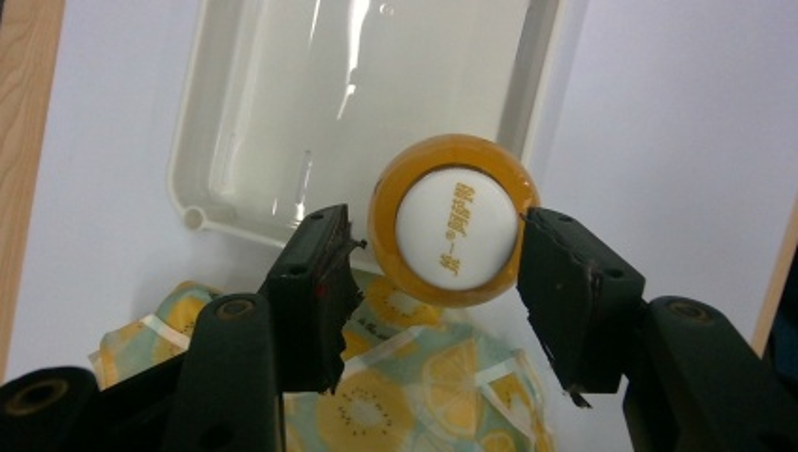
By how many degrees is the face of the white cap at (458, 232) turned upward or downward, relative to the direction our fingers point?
Upward by 12 degrees.

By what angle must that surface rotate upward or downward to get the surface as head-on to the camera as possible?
Turn it upward by 7 degrees.

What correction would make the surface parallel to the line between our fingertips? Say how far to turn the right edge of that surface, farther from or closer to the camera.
Turn it farther from the camera by 6 degrees.

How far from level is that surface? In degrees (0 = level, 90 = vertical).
3 degrees.

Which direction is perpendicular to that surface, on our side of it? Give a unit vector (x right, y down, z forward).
x=-0.11, y=0.10, z=-0.99

